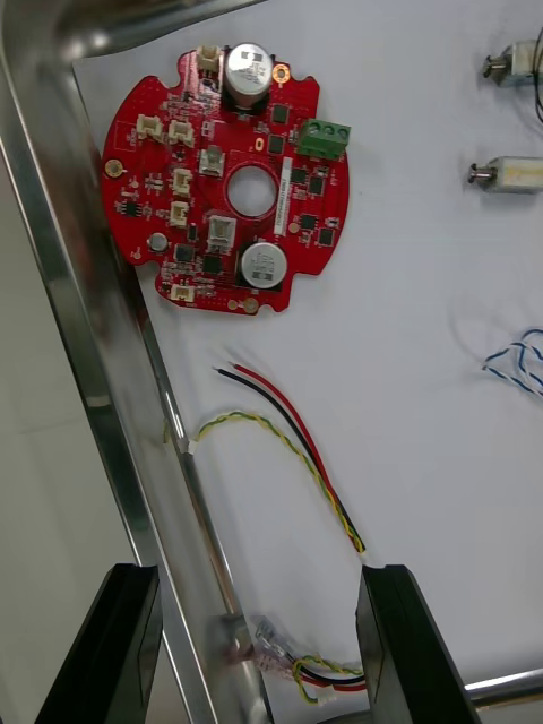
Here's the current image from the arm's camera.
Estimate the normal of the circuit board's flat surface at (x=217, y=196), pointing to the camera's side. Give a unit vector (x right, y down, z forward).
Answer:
[0.15, 0.18, -0.97]
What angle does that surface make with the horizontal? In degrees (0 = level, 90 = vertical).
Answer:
9 degrees
